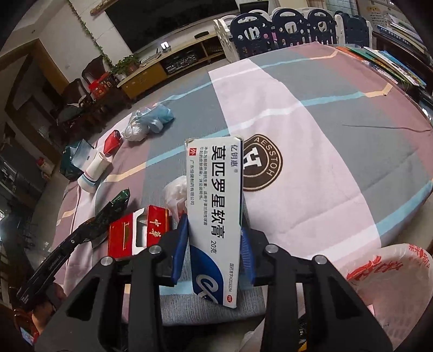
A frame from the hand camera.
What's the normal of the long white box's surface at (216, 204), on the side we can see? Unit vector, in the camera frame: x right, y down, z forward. x=-0.47, y=0.06, z=-0.88
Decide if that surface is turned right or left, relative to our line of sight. left
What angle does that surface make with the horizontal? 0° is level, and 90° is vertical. 35 degrees
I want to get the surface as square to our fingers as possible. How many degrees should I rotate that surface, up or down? turn it down by 11 degrees
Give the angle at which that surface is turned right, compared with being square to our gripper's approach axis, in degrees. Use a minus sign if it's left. -30
